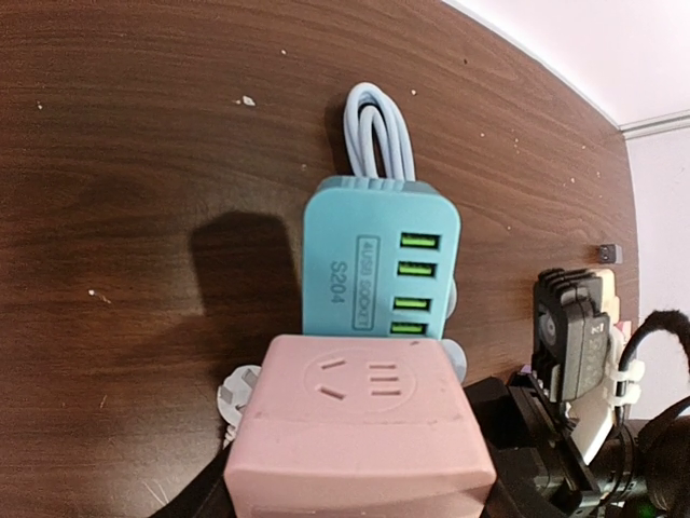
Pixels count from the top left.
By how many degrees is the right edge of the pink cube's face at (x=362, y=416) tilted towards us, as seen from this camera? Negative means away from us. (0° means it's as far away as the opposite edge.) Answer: -4
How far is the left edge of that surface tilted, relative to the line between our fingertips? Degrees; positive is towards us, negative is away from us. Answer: 2
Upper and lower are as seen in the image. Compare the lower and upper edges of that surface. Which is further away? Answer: the upper edge
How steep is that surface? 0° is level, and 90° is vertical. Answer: 71 degrees
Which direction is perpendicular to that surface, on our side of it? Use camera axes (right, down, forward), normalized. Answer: (0.03, -0.95, -0.30)
